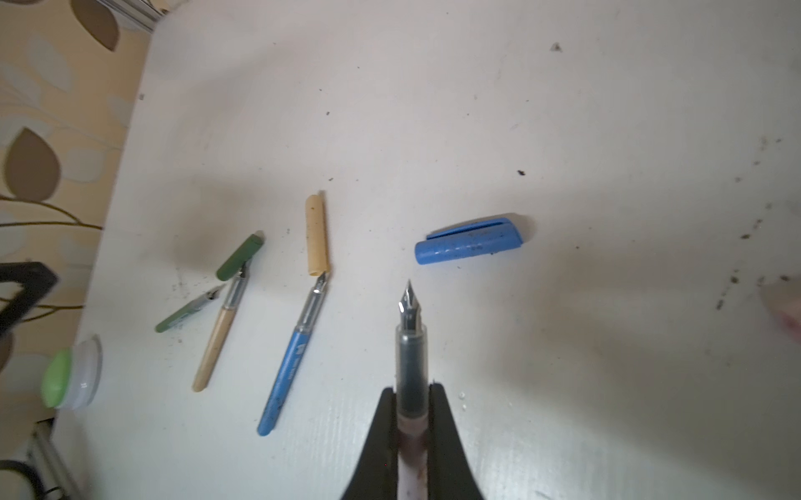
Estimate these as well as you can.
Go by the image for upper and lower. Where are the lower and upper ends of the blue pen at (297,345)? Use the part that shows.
(263,436) and (325,272)
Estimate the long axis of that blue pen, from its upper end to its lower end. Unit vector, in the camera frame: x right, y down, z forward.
(-0.38, 0.92, 0.04)
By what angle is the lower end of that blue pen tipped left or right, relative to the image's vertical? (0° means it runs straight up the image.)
Left by 21 degrees.
